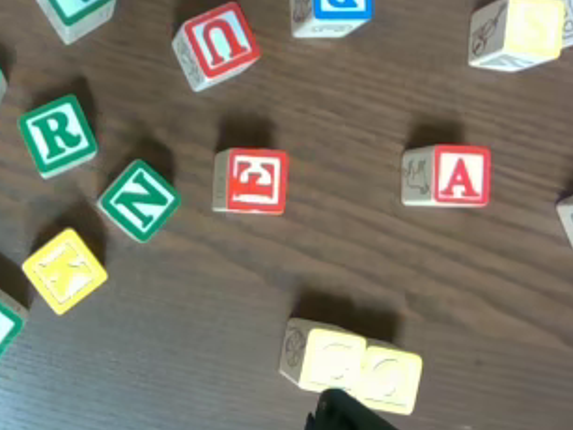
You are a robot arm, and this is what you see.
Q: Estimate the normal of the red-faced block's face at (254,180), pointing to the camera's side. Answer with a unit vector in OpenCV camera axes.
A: (0.33, 0.00, -0.94)
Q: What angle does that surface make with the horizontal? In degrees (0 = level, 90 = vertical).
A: 1°.
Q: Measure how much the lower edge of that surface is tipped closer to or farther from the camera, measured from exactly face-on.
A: 3° closer.
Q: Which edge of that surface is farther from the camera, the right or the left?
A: Right.
